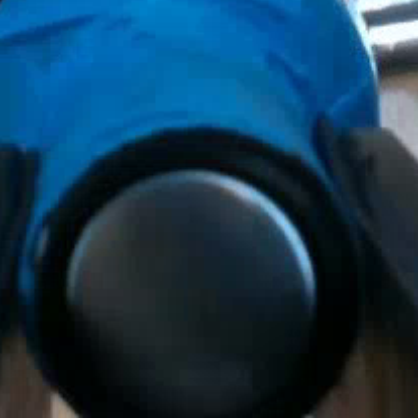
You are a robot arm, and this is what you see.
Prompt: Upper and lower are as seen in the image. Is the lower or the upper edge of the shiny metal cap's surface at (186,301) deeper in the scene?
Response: The lower edge

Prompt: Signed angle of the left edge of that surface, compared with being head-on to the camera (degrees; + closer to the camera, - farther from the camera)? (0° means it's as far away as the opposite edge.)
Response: 0

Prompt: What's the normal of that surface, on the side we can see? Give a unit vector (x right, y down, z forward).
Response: [0.01, 0.23, -0.97]

